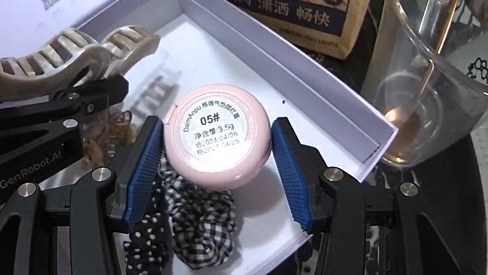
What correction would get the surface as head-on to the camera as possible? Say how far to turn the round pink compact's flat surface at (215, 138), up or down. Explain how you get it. Normal (right, down, forward): x=-0.09, y=-0.25, z=-0.96
Result: Turn it 15 degrees down
